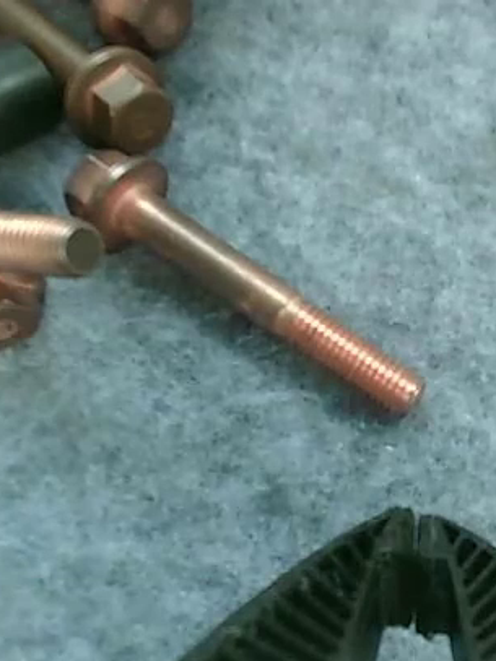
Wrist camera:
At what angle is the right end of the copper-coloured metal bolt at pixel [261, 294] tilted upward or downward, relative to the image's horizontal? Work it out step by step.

Ends: right [416, 403]; left [79, 166]
Result: Down by 35°.

